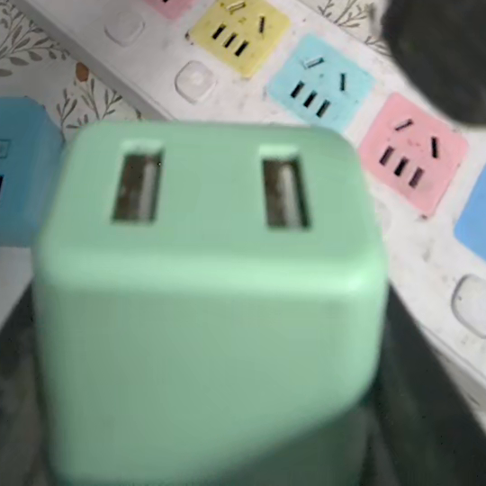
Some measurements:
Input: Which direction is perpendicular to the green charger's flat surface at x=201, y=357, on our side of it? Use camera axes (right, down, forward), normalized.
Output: x=0.03, y=0.61, z=-0.79
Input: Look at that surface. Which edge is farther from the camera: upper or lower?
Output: The lower edge
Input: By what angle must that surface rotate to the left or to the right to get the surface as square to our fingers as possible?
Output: Turn it 2° to the right
